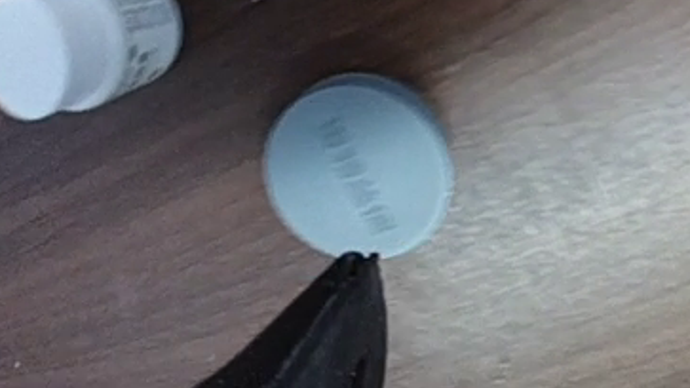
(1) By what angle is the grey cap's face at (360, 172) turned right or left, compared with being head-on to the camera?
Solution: Left by 11 degrees
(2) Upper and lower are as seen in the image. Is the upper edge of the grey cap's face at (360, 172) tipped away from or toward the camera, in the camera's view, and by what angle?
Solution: Toward by 20 degrees
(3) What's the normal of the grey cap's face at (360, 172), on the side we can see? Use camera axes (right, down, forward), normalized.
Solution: [-0.20, 0.36, -0.91]
